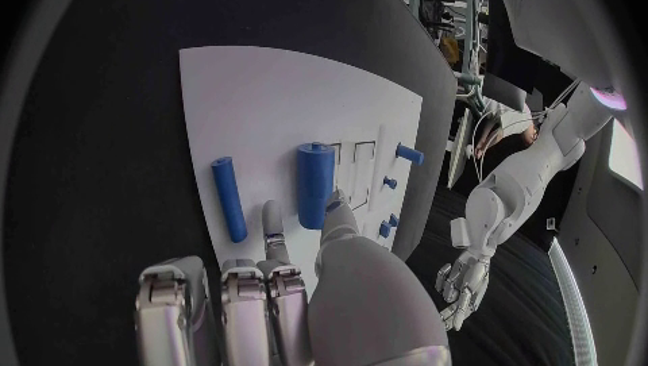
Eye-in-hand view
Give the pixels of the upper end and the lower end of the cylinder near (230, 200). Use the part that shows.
(220, 158) and (240, 240)
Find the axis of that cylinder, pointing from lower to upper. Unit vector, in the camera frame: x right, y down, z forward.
x=0.01, y=-0.91, z=-0.42
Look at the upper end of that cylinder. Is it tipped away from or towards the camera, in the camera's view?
Towards the camera.
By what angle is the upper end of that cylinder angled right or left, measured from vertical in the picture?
13 degrees left.
